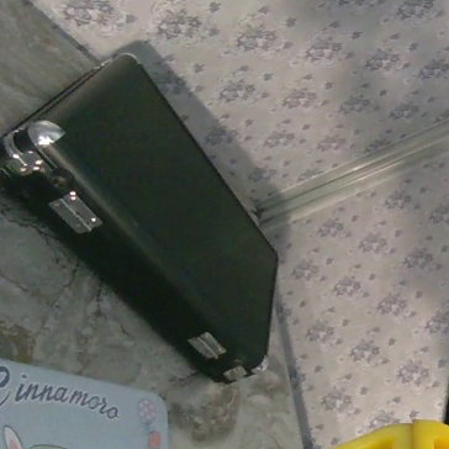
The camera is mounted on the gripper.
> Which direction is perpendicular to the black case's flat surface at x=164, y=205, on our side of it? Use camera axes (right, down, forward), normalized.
[0.82, -0.38, -0.43]
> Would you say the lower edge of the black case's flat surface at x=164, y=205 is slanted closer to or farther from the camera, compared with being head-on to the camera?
Closer.
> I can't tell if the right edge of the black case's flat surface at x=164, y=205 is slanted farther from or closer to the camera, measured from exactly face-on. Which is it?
Farther.
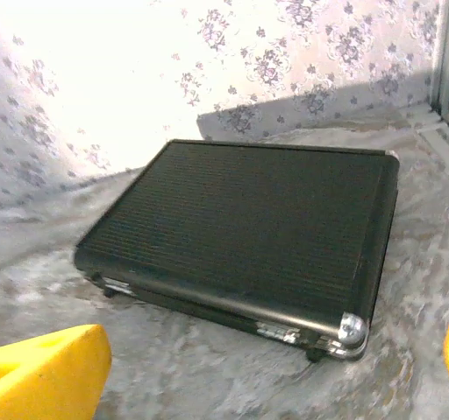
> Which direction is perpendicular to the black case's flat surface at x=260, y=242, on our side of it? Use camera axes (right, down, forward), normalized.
[-0.30, -0.68, -0.67]
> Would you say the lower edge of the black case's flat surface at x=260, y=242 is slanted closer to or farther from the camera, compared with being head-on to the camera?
Closer.
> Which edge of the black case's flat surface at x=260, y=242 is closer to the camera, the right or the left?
Right.
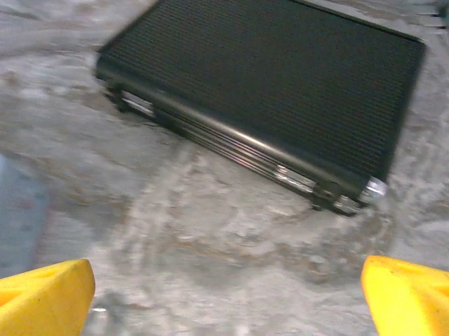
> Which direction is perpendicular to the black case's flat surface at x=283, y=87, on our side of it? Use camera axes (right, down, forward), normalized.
[0.01, -0.45, -0.89]
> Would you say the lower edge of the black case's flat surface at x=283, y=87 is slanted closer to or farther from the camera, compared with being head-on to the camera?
Closer.
